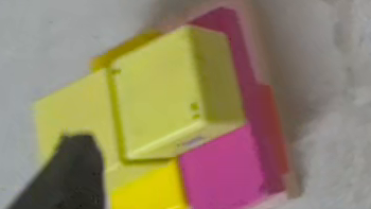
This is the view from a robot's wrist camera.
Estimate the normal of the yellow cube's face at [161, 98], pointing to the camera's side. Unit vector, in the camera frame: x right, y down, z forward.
(-0.50, -0.04, -0.86)
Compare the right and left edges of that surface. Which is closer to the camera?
Right.
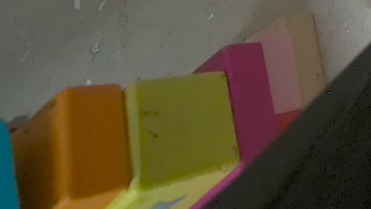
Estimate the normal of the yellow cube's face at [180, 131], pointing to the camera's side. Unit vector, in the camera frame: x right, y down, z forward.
(0.51, -0.38, -0.77)
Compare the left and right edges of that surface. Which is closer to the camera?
Left.
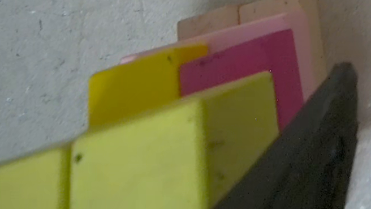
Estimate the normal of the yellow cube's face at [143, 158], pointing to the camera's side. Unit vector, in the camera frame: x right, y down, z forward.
(-0.62, 0.13, -0.77)
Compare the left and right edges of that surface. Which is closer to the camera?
Right.
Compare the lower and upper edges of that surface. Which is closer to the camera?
Upper.
